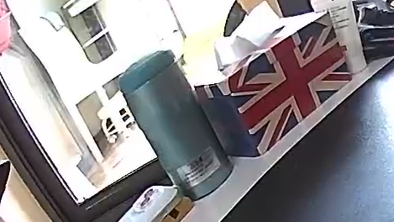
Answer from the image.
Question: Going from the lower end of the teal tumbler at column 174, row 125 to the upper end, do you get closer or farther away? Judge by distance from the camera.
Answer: closer

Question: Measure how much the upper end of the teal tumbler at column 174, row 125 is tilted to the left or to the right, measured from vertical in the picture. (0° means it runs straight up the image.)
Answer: left by 29°

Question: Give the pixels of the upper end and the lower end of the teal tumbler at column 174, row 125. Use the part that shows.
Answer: column 139, row 58 and column 212, row 191

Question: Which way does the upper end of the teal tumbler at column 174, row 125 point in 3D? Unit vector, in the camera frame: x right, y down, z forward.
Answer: [-0.50, -0.84, -0.20]

